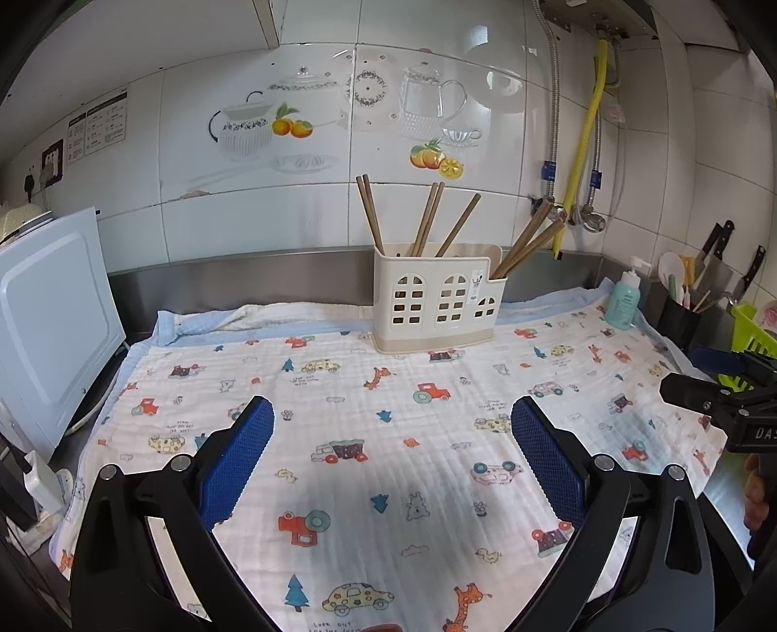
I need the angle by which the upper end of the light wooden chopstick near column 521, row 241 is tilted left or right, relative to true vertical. right by 25 degrees
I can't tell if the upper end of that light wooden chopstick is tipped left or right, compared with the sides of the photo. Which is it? right
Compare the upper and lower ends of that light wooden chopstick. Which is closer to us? upper
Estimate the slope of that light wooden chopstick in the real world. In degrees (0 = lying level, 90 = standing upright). 64 degrees
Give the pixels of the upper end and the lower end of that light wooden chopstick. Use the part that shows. column 550, row 202 and column 492, row 280
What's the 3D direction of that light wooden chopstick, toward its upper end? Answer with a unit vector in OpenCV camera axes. [0.41, -0.67, -0.62]
